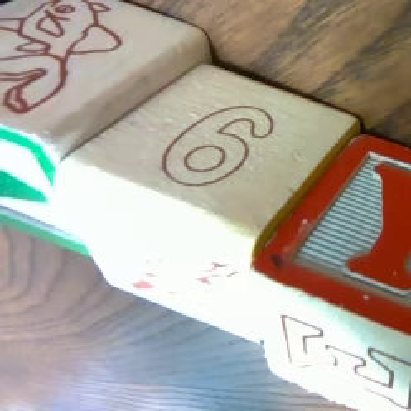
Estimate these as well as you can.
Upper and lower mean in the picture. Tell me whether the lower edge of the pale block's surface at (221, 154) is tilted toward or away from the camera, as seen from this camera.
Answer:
Toward.
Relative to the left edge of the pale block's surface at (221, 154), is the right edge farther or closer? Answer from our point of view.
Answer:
Closer.
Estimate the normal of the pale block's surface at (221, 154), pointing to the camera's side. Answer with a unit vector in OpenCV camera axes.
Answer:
(-0.22, -0.59, -0.78)
